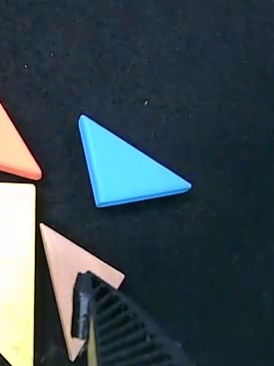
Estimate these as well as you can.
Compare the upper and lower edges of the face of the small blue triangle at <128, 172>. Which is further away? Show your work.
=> Normal (right, down, forward): x=0.27, y=-0.29, z=-0.92
Result: upper
